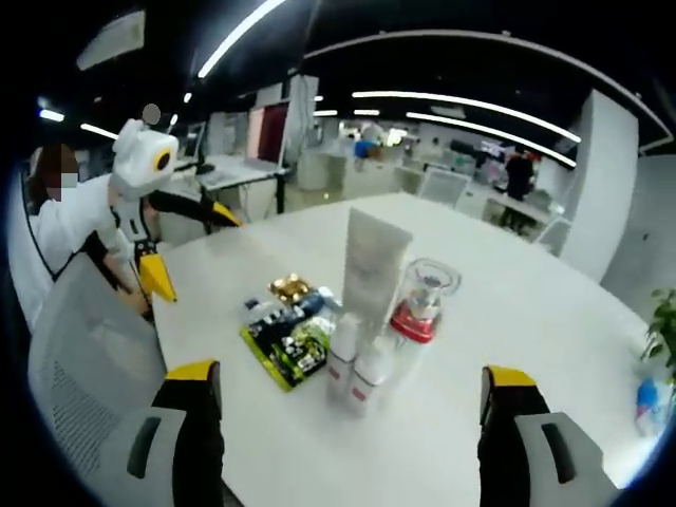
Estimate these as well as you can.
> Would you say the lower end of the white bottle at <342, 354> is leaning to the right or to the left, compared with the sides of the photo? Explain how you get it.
Ends: lower <334, 395>; upper <350, 313>
Result: left
